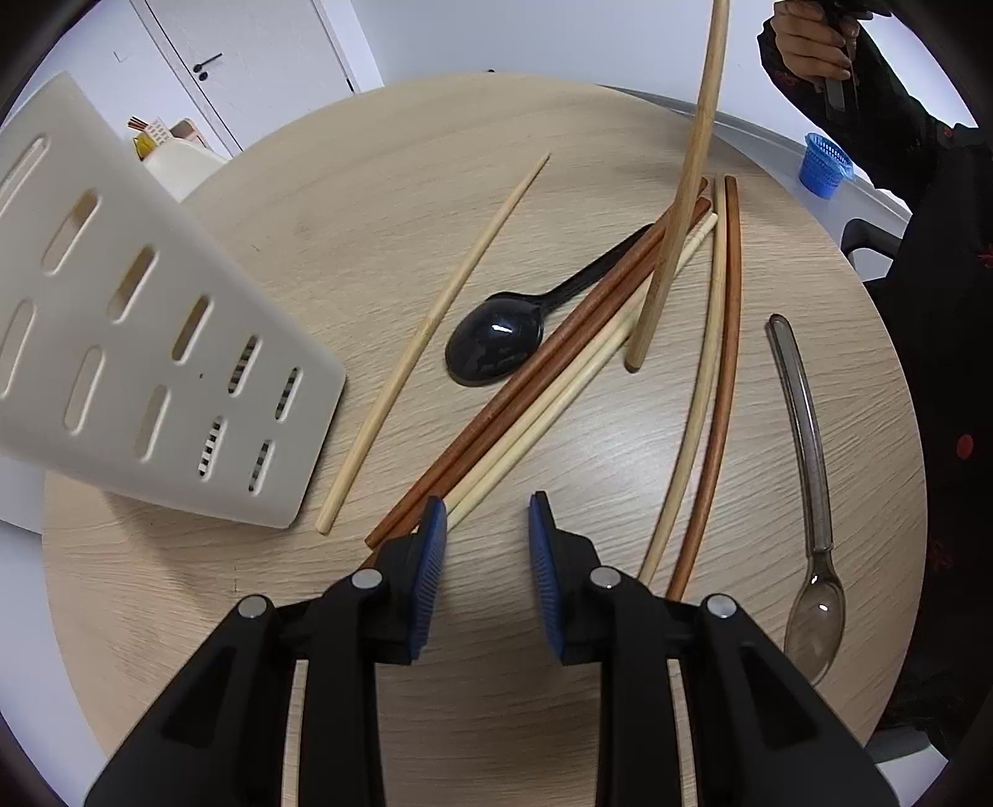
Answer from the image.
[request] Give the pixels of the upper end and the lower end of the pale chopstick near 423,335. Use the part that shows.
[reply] 548,152 and 318,531
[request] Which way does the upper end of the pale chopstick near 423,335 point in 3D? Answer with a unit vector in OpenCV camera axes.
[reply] x=0.42, y=-0.86, z=0.30
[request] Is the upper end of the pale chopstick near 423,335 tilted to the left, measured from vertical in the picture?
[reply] No.
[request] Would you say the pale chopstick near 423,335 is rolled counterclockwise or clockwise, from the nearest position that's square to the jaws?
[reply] Clockwise.
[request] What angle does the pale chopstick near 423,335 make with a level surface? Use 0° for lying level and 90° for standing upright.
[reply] 0 deg.
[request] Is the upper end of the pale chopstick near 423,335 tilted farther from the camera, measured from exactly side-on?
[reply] Yes.
